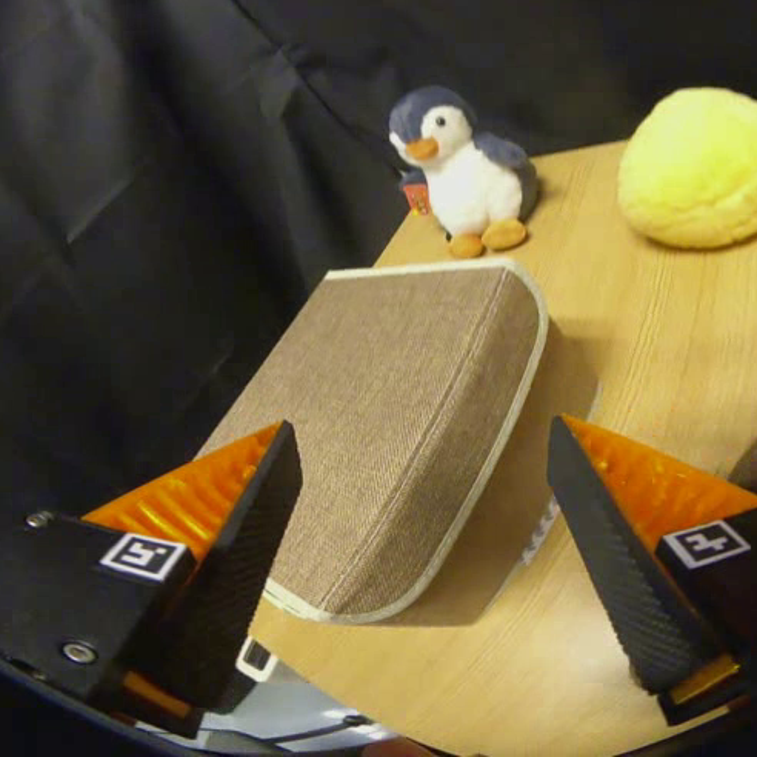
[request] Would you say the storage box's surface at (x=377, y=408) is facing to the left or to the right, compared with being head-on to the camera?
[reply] to the left
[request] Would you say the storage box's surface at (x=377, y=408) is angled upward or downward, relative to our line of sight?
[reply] upward
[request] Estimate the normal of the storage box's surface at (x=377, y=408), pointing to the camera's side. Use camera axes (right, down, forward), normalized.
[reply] x=-0.60, y=-0.49, z=-0.63
